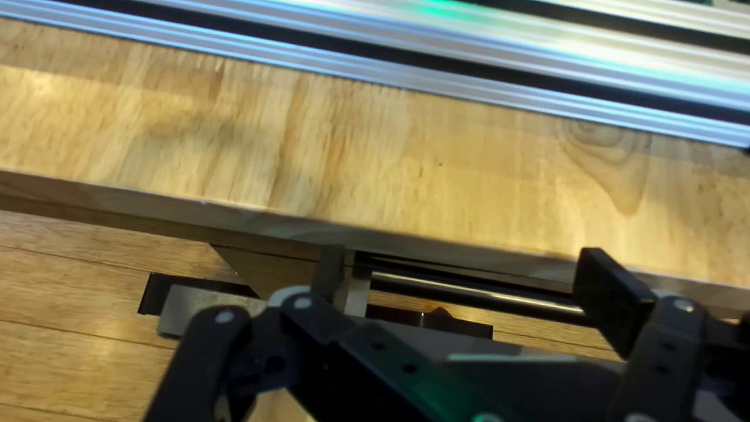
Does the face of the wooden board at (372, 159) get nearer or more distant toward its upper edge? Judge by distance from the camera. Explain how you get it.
Normal (right, down, forward): [0.07, -0.37, -0.93]
Result: More distant
